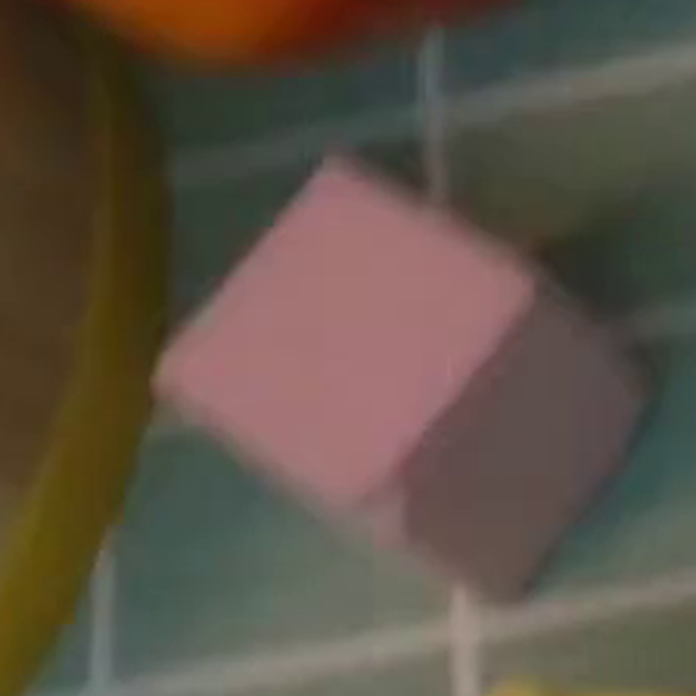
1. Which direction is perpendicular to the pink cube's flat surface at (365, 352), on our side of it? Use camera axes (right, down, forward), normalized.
(-0.45, -0.47, -0.76)
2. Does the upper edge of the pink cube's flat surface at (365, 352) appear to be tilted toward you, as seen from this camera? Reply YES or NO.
NO
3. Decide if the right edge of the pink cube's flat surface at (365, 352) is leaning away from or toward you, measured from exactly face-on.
Toward
